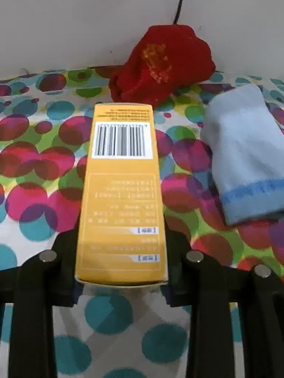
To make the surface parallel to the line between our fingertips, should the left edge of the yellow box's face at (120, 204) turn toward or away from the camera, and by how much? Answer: Turn it toward the camera by 1 degree
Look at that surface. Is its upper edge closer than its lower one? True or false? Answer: False
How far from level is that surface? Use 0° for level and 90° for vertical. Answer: 2 degrees
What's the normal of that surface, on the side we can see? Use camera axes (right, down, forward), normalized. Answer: (0.07, -0.49, -0.87)
